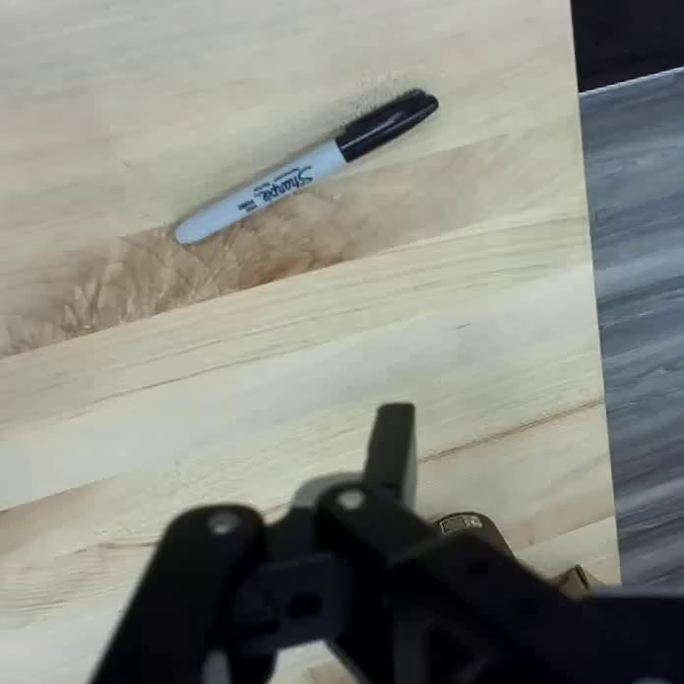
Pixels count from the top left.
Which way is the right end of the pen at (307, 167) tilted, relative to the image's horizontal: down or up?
Up

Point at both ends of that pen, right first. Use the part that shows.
(436, 97) and (174, 239)

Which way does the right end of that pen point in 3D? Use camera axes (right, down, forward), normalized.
(0.86, -0.48, -0.15)

